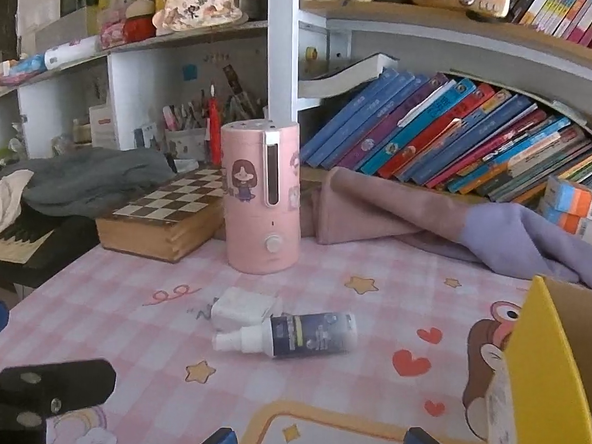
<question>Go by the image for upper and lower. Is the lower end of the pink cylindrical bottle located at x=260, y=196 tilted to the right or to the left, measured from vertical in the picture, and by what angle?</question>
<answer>0 degrees</answer>
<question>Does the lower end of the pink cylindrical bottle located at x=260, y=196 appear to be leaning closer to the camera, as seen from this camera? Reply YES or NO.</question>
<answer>NO</answer>
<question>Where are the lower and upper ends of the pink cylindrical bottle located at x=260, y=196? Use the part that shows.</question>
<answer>x=261, y=273 and x=261, y=119</answer>
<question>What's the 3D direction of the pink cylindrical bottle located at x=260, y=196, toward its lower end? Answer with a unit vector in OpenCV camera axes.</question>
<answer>x=-0.04, y=0.92, z=0.39</answer>
